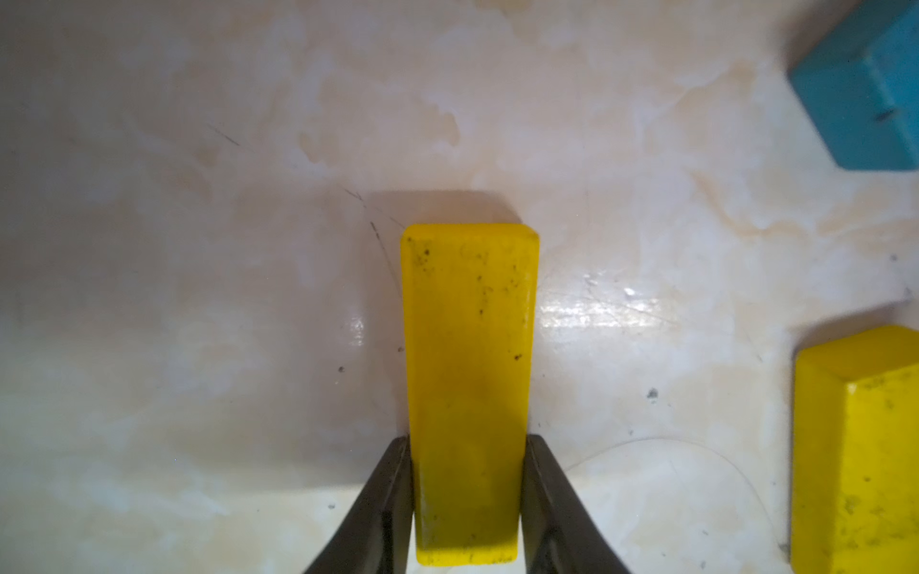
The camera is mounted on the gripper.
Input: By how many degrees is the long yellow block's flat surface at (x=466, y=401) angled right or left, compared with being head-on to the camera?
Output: right by 4°
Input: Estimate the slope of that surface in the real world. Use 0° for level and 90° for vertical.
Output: 1°
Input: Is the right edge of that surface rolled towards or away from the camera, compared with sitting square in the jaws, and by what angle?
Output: away from the camera by 3°
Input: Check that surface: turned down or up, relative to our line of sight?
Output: down
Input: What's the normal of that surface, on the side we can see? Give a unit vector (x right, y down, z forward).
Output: x=0.04, y=0.31, z=-0.95
